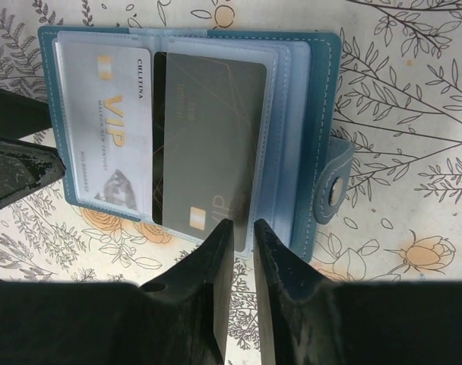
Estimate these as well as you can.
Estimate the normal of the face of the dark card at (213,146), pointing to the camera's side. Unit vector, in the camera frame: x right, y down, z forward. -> x=-0.43, y=0.31, z=-0.85
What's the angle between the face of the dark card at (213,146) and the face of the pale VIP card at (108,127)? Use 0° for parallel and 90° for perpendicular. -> 1 deg
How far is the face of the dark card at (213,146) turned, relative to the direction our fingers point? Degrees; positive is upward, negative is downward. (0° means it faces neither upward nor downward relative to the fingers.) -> 30
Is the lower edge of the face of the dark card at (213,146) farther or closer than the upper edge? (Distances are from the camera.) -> farther
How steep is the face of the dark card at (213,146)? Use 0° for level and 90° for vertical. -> 2 deg
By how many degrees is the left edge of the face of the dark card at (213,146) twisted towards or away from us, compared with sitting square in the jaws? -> 23 deg away
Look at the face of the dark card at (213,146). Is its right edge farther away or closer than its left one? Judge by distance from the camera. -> closer
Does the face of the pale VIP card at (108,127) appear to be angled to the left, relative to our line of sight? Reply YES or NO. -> YES
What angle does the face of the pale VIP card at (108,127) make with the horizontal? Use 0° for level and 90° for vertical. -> 2 deg
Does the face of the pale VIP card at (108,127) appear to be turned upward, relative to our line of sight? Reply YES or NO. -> NO
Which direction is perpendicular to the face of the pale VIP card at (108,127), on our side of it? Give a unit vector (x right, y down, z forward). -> x=-0.41, y=0.33, z=-0.85
